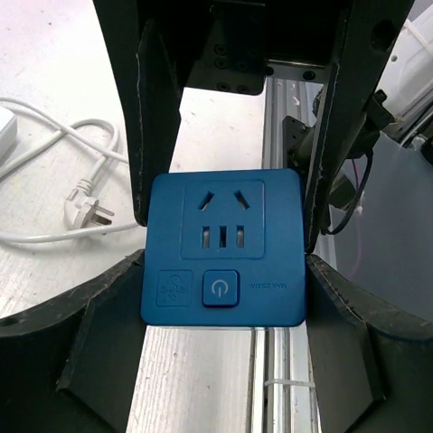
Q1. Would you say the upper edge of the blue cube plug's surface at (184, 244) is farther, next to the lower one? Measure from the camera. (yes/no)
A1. Yes.

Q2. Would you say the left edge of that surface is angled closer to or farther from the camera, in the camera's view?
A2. Farther from the camera.

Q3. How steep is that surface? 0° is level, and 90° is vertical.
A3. 38 degrees.

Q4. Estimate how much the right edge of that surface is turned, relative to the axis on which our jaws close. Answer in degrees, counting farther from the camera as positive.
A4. -5

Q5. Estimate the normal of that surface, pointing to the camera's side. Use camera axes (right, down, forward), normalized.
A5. (-0.16, -0.34, -0.93)

